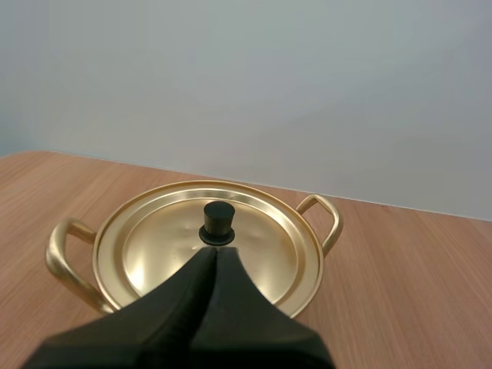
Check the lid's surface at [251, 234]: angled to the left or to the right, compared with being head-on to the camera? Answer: to the right
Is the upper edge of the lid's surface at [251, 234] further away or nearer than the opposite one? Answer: further away
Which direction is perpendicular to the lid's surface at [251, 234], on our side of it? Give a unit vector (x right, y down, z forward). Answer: x=0.15, y=-0.85, z=-0.50
